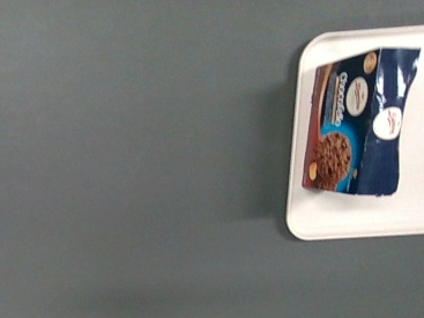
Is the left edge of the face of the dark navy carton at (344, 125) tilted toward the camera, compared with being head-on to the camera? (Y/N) N
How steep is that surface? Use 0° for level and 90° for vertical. 89 degrees
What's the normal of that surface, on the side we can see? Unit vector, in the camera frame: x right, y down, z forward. (-0.95, 0.03, -0.31)
